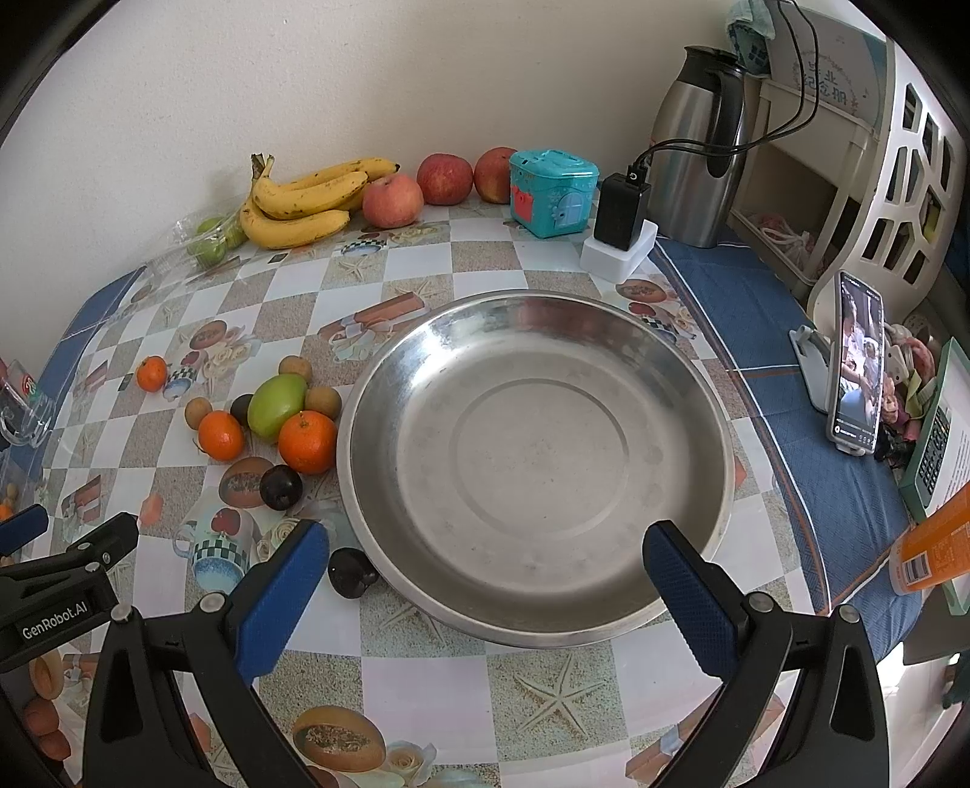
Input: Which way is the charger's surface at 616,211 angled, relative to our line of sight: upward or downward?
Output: Down
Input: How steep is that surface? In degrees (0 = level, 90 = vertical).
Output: 89°
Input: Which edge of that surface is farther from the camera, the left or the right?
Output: Left
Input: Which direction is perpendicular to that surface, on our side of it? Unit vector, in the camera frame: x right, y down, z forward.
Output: x=-0.58, y=0.67, z=-0.47
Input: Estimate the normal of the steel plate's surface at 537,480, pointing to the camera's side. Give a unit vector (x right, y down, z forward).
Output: x=-0.01, y=-0.60, z=-0.80
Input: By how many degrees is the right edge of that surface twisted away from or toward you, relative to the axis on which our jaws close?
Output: 1° toward
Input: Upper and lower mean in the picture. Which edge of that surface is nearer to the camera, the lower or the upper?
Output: Lower
